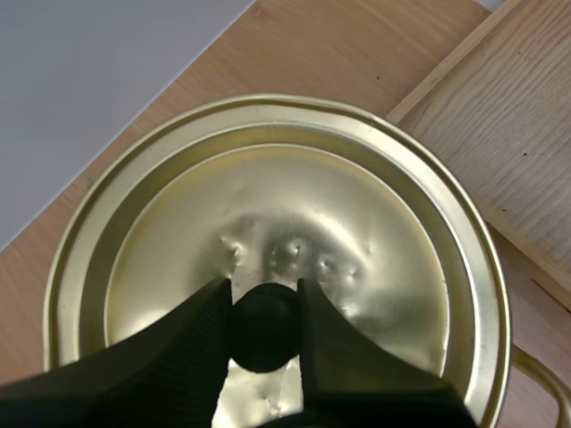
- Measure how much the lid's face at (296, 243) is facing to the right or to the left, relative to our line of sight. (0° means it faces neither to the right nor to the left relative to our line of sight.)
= 3° left.
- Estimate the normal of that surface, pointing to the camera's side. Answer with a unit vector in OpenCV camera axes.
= (-0.09, -0.01, -1.00)
